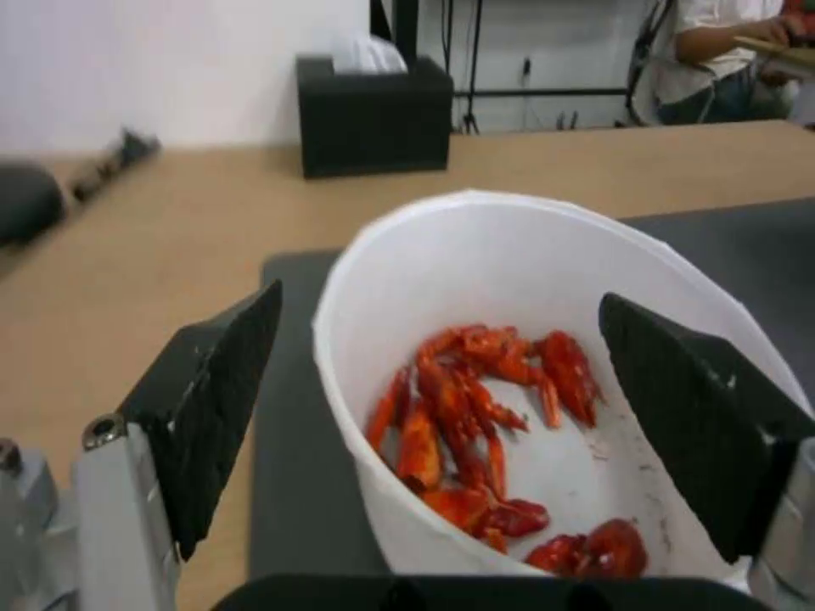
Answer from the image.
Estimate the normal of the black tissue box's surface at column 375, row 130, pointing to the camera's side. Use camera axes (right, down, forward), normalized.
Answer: (0.26, 0.58, -0.77)
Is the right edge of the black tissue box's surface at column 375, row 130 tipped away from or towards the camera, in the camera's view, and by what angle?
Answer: 12° away
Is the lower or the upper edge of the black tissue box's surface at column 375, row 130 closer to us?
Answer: upper
